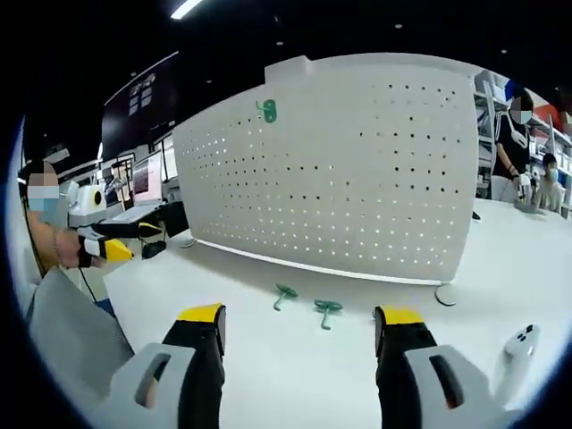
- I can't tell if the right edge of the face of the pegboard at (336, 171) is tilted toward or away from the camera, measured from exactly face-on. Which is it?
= Toward
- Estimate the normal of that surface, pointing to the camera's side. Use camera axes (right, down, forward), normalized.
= (-0.48, 0.33, -0.81)
